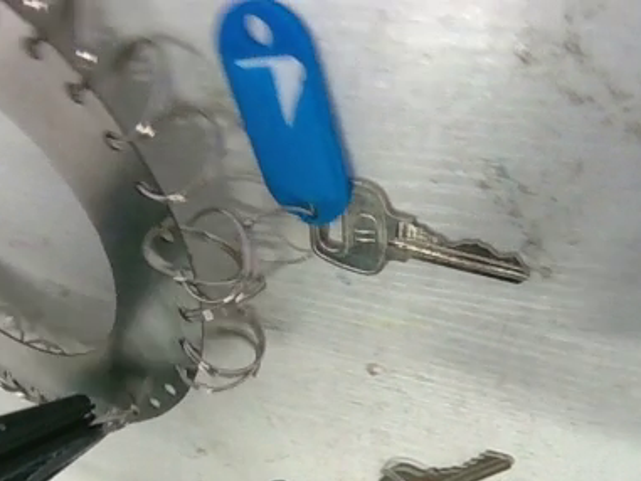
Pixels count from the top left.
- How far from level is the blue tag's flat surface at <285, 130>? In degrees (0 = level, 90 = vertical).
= 1 degree
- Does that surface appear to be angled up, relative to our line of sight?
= no
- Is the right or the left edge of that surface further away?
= left
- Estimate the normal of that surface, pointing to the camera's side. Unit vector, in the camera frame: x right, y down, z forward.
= x=-0.43, y=0.55, z=-0.71
